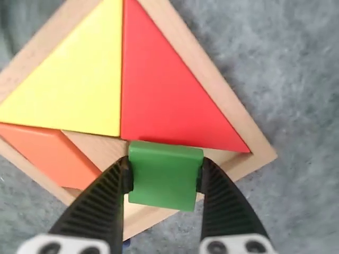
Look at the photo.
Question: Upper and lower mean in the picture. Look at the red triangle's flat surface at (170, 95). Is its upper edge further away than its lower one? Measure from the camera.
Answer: Nope

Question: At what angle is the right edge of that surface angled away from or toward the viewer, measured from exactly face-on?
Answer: Toward by 1 degree

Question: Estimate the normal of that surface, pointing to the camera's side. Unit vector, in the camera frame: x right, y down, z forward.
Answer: x=-0.02, y=0.47, z=-0.88

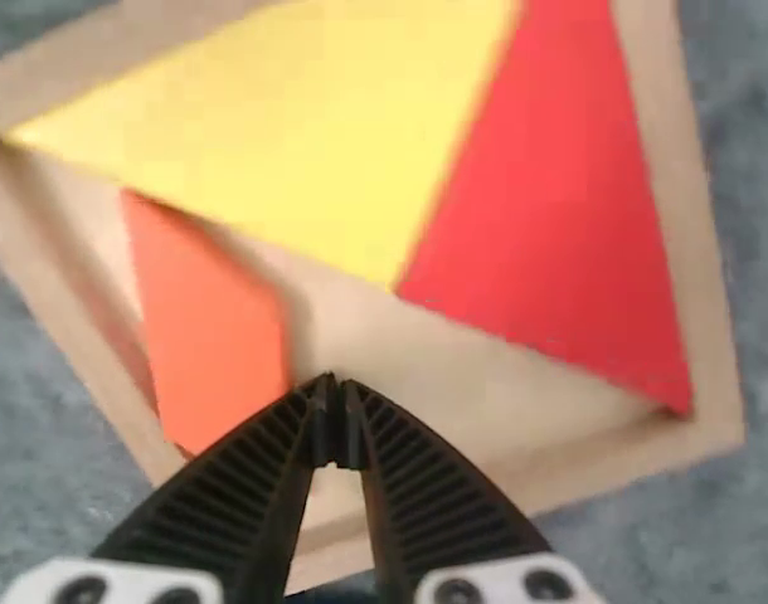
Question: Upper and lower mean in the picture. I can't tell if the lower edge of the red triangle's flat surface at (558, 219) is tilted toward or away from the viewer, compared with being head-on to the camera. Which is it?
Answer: Away

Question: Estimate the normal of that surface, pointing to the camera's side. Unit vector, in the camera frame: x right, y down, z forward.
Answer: x=0.06, y=0.35, z=-0.93

